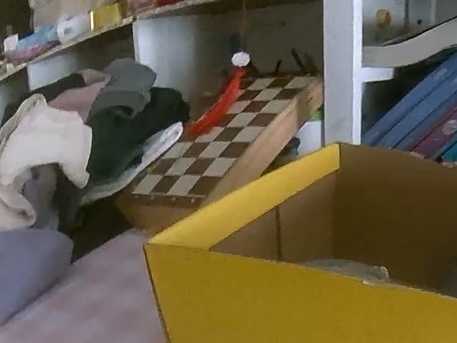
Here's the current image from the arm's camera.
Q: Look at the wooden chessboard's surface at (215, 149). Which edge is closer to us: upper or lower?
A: the lower edge
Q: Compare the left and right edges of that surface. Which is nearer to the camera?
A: the right edge
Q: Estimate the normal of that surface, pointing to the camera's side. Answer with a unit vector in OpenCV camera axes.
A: [-0.37, -0.75, -0.54]
